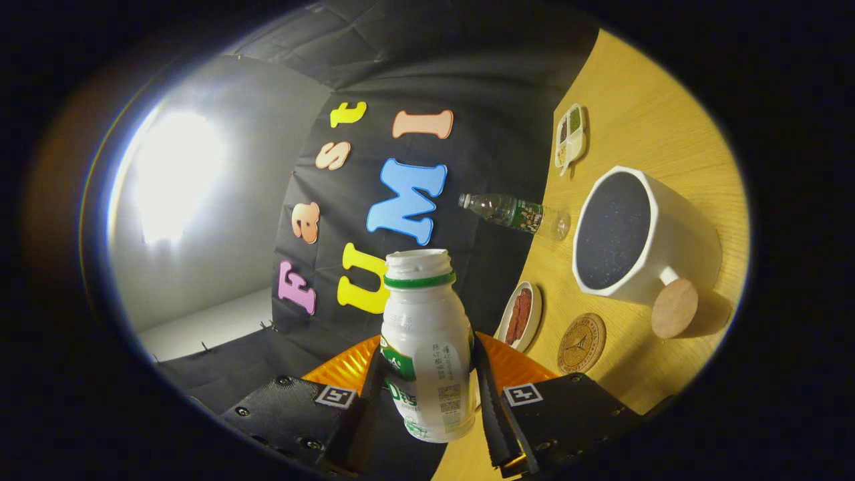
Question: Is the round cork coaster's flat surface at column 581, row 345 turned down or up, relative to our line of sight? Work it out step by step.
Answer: Normal (right, down, forward): x=-0.94, y=-0.29, z=0.16
Result: Up.

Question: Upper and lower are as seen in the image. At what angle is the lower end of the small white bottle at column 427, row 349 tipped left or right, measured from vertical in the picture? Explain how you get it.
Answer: Ends: lower column 436, row 444; upper column 420, row 249
Result: Right by 5°.

